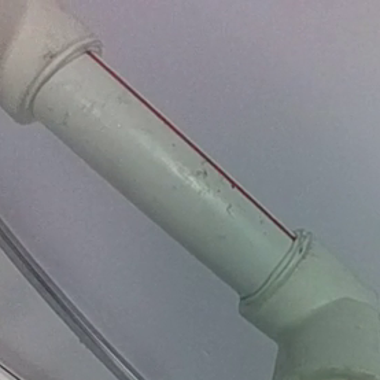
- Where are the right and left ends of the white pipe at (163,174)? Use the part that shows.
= (271,274) and (55,73)
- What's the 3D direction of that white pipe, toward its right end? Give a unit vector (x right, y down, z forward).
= (0.73, 0.68, -0.01)
